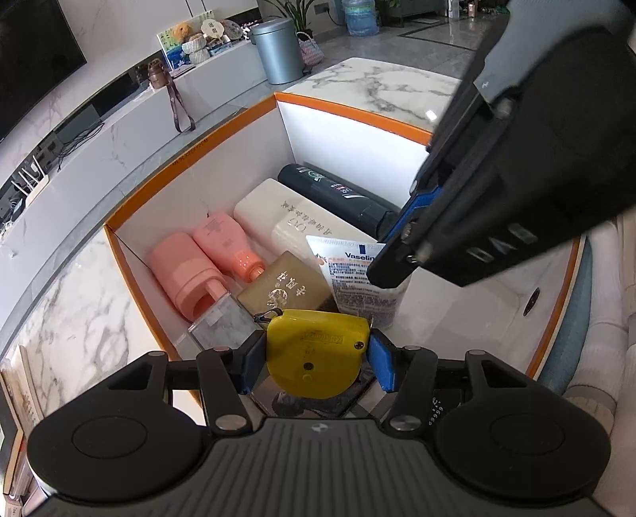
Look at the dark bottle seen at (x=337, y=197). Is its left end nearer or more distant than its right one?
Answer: more distant
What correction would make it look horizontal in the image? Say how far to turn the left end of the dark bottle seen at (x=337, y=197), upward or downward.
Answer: turn it 29 degrees downward
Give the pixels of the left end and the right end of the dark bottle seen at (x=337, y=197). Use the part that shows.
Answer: (x=282, y=168) and (x=391, y=229)
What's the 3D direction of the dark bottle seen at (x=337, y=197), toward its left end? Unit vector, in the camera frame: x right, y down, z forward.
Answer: [-0.71, -0.52, 0.48]
